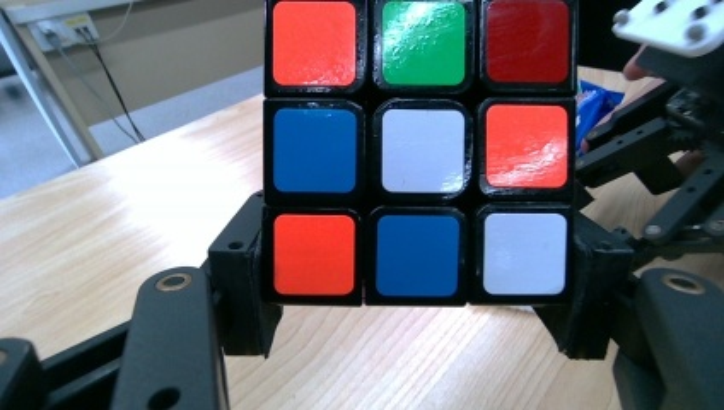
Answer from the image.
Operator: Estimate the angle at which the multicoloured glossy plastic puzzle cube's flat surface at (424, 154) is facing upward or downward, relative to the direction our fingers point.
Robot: upward by 14°
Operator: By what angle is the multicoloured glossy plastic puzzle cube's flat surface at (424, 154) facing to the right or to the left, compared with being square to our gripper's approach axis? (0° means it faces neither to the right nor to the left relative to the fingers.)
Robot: to the left by 1°
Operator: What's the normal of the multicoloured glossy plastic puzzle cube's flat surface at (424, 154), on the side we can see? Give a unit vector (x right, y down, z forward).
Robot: [-0.02, 0.06, -1.00]
